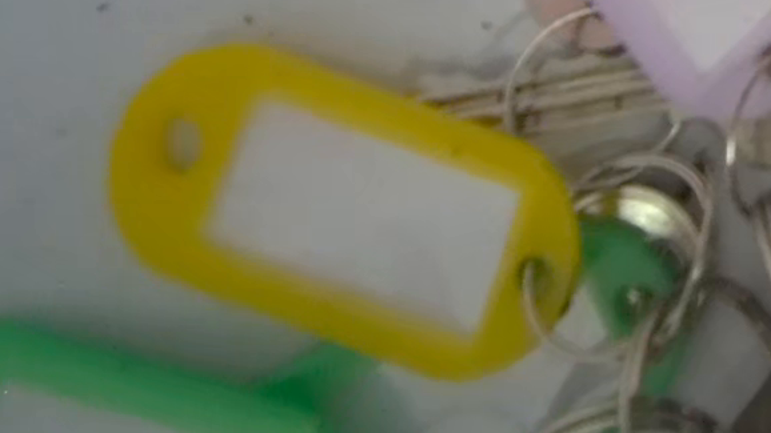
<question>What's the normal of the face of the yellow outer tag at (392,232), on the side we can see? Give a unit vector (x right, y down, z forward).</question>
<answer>x=-0.40, y=0.14, z=-0.91</answer>
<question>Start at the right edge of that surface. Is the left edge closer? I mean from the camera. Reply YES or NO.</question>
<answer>NO</answer>
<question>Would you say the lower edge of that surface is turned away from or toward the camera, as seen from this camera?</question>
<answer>Away from the camera</answer>
